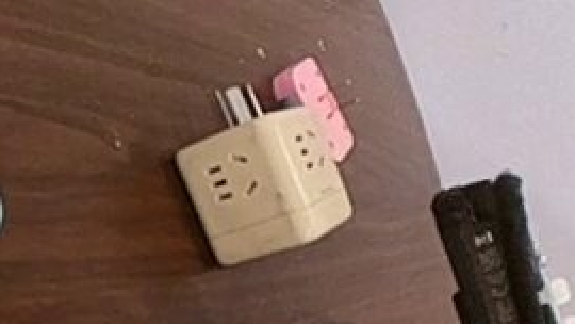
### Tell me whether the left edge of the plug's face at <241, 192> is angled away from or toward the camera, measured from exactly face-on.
away

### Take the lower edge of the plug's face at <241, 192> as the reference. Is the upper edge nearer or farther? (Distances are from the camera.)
nearer

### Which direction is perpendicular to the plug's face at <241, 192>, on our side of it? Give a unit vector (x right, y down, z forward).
(-0.39, 0.15, -0.91)

